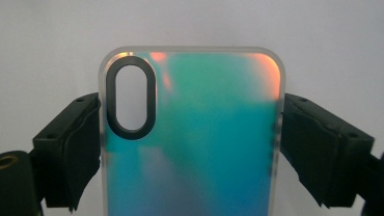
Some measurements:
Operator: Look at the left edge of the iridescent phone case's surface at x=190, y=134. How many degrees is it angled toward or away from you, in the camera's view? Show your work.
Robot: Normal (right, down, forward): [0.10, 0.18, -0.98]
Result: 6° toward.
